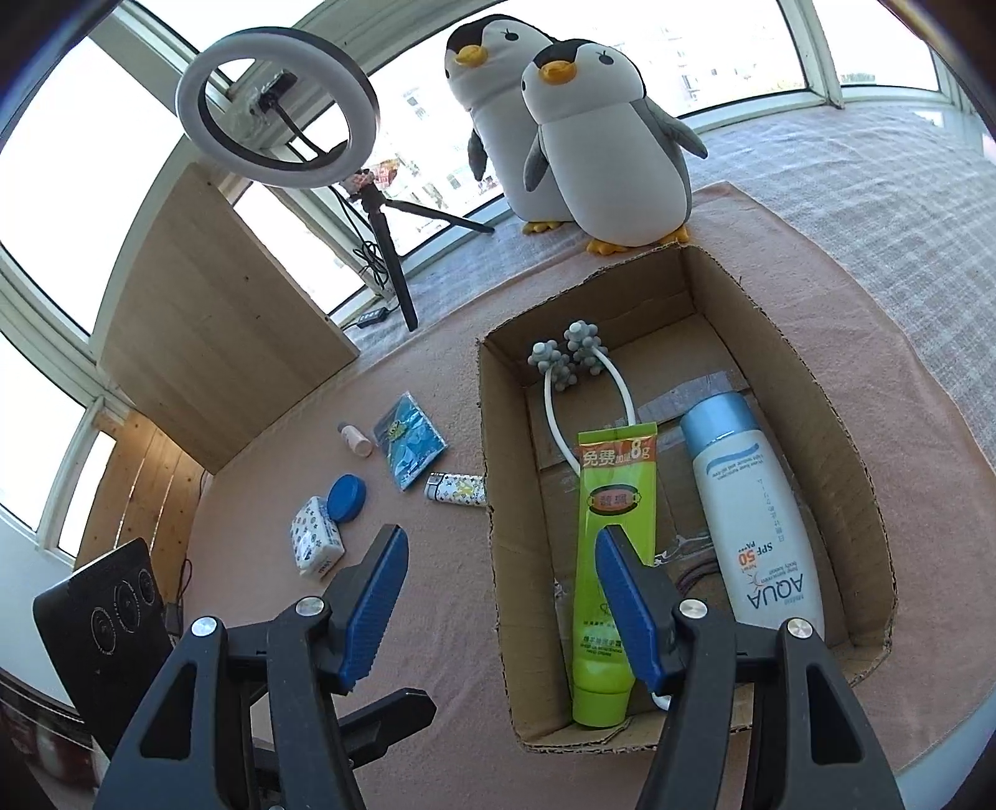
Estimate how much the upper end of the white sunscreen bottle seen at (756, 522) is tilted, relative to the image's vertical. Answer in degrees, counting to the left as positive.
19
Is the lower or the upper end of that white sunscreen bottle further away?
upper
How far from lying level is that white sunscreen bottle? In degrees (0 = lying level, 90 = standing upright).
2 degrees
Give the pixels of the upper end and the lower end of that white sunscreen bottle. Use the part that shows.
(705, 399) and (789, 651)
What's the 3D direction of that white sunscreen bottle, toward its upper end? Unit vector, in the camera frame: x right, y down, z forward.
[-0.04, -0.74, 0.67]
